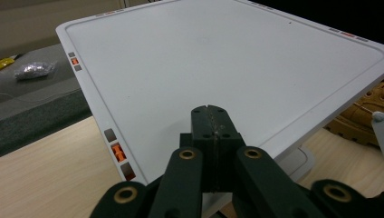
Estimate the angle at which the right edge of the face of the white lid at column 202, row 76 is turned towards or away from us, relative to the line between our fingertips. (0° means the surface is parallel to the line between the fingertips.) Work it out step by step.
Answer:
Normal (right, down, forward): (-0.02, -0.71, -0.71)
Line between the fingertips: (1.00, 0.00, 0.00)
Result: 1 deg towards us
